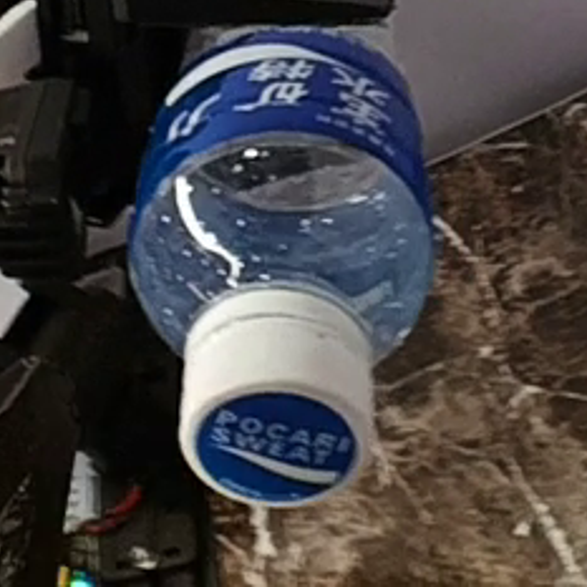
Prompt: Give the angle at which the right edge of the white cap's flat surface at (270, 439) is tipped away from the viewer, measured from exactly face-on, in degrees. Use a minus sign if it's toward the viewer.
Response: -2

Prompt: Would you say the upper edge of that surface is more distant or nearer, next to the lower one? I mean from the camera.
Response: nearer

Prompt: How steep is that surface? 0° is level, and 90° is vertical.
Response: 76°

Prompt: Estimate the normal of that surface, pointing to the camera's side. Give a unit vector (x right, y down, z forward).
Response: x=0.00, y=0.57, z=-0.82

